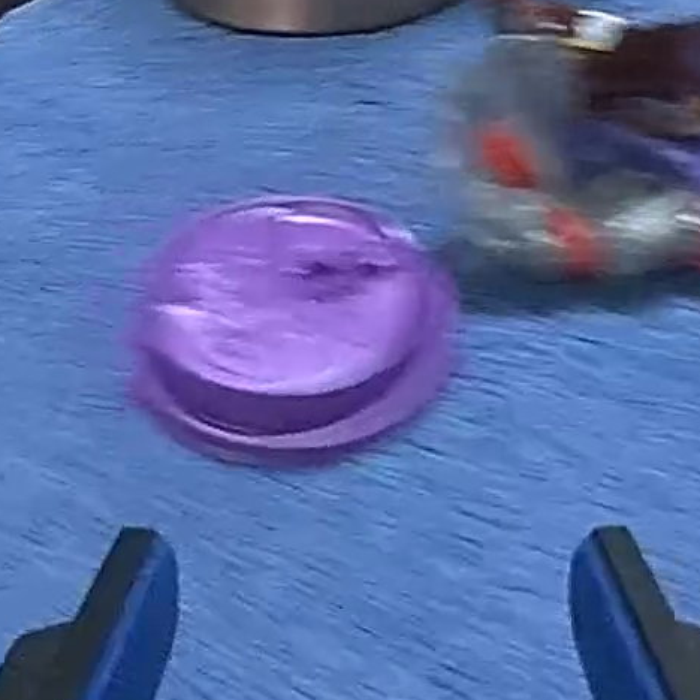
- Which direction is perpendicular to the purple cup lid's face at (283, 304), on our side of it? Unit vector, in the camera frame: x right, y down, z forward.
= x=0.02, y=-0.65, z=-0.76
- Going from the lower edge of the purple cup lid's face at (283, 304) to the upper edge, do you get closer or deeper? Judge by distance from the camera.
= Deeper
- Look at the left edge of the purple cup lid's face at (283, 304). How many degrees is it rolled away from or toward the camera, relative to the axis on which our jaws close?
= 1° toward
